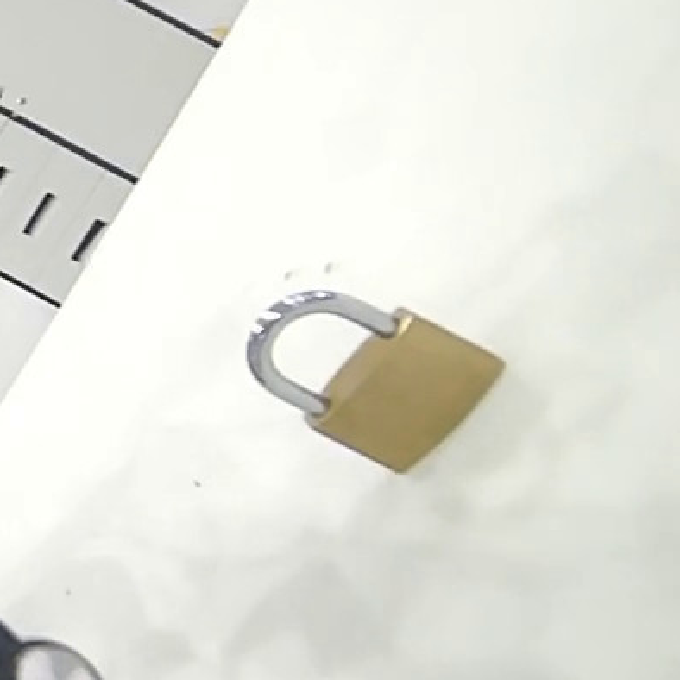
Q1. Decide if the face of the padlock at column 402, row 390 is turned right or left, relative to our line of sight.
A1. right

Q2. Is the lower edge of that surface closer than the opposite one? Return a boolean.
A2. false

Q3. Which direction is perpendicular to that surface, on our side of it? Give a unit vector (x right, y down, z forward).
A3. (0.26, 0.40, -0.88)

